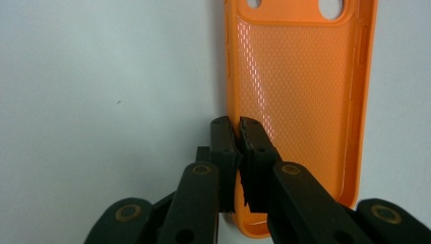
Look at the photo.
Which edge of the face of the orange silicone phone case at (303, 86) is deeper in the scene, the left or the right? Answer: the right edge
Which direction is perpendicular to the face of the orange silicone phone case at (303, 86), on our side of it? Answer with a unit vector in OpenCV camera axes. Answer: (0.27, 0.18, -0.95)
